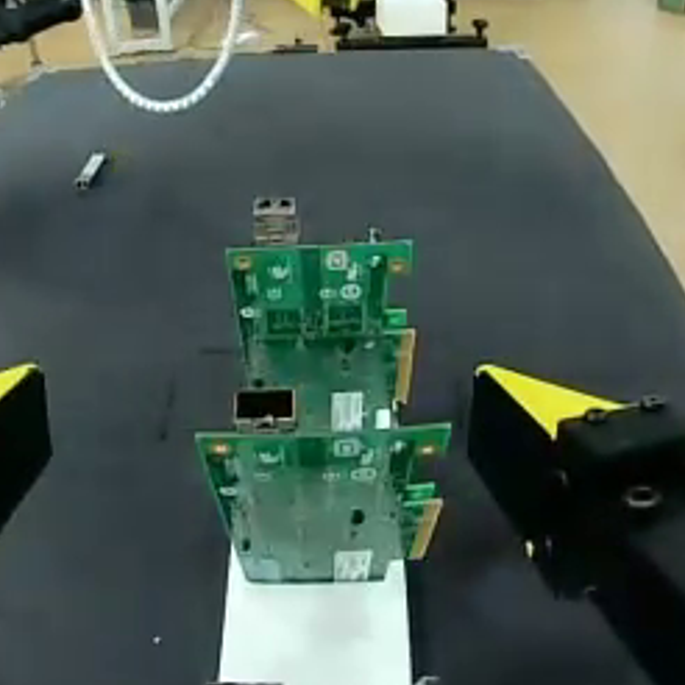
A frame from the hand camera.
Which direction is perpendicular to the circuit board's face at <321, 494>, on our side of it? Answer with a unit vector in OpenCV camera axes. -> x=0.05, y=0.74, z=-0.68
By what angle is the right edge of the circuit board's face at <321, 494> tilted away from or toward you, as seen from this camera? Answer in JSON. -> {"direction": "away", "degrees": 2}
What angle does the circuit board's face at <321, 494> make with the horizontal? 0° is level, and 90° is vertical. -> 89 degrees
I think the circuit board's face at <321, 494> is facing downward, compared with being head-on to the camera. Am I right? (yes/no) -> Yes
